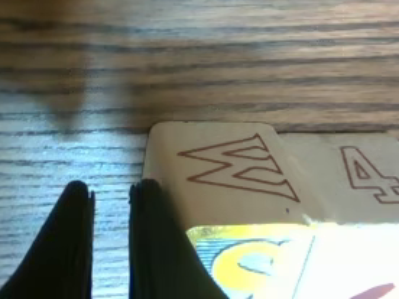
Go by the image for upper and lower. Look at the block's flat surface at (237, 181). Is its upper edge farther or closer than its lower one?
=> Farther.
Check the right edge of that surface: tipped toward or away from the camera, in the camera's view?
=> Away from the camera.
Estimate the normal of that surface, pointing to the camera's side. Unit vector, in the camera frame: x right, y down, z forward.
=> [0.13, -0.79, -0.60]
